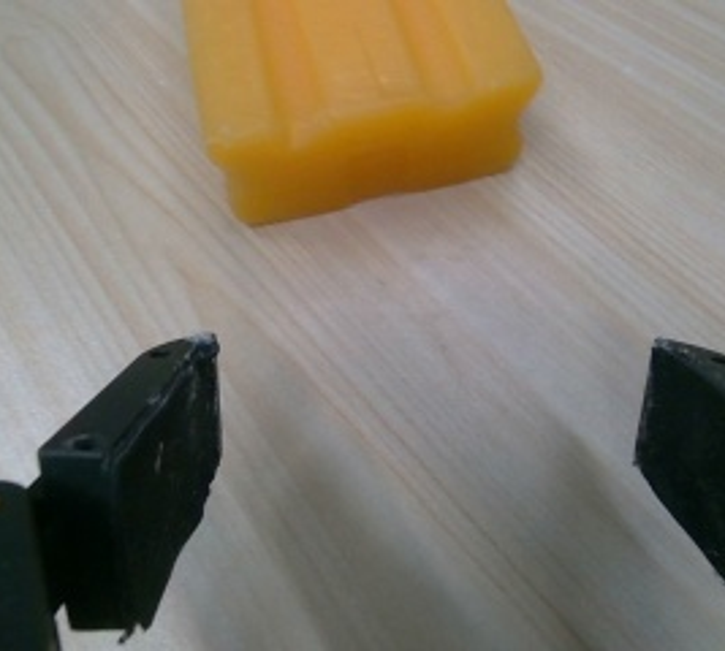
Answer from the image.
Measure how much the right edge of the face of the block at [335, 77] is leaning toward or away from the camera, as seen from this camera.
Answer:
Toward by 5°
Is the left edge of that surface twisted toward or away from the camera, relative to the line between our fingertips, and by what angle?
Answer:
Away by 1°
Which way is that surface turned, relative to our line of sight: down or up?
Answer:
Up
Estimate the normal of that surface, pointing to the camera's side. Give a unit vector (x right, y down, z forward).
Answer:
x=-0.02, y=-0.38, z=-0.93
